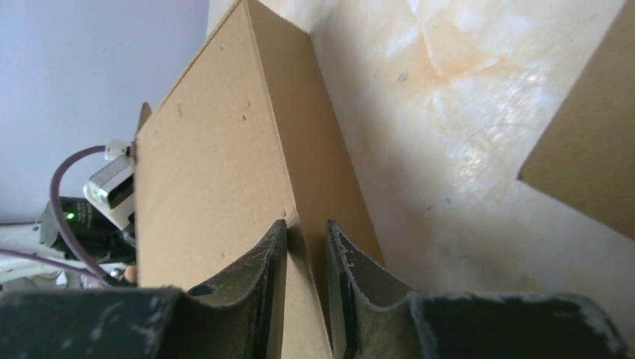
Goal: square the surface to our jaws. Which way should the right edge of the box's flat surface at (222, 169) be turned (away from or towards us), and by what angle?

turn it away from us by 44 deg

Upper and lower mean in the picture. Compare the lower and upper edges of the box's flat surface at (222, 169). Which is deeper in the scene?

upper

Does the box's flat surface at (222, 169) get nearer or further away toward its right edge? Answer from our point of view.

nearer

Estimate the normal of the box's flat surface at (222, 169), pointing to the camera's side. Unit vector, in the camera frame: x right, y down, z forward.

(-0.69, -0.07, -0.72)

